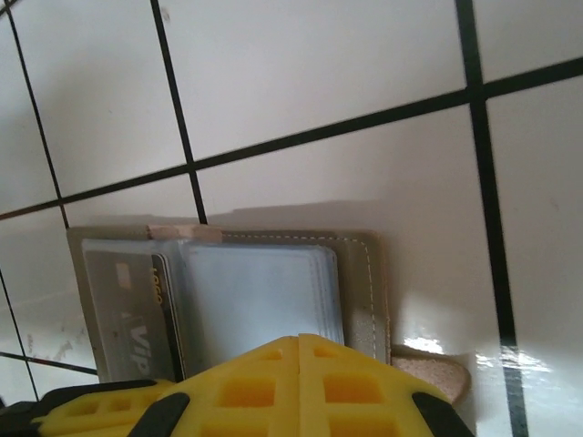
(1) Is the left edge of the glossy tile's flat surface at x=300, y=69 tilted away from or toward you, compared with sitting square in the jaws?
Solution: away from me
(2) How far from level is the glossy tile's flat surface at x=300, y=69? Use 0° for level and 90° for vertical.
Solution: 0 degrees
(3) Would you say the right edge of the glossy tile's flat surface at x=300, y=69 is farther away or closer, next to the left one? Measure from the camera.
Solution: closer
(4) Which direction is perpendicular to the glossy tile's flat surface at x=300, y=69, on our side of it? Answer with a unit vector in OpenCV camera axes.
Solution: x=-0.49, y=0.19, z=-0.85
